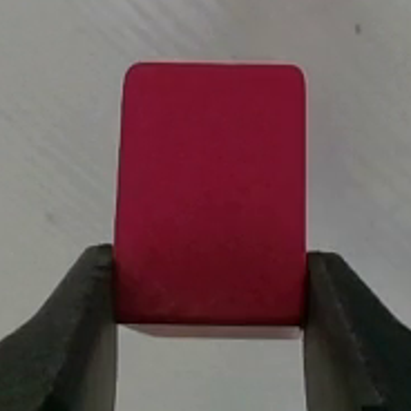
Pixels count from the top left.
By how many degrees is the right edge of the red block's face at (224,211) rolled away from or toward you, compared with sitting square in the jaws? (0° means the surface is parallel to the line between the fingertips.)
Toward by 2°.

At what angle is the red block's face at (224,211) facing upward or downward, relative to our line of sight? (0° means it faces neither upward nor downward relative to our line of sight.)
Up by 7°.

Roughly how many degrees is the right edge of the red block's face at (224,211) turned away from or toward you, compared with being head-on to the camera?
Toward by 2°.

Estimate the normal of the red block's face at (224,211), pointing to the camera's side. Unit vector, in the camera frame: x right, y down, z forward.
[-0.06, -0.13, -0.99]

